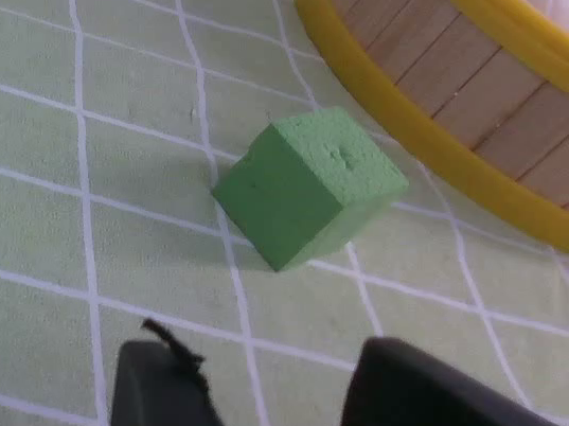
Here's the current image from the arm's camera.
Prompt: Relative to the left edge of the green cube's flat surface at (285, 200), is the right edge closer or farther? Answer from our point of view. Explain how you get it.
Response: Normal (right, down, forward): (-0.59, 0.20, -0.78)
Result: Closer

